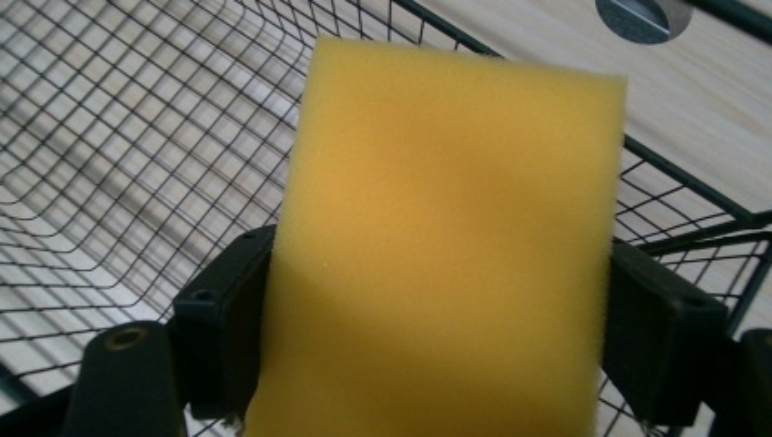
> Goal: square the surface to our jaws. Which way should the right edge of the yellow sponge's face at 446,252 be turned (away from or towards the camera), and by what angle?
turn it away from the camera by 2°
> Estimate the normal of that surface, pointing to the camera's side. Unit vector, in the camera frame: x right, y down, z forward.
[-0.03, -0.06, -1.00]
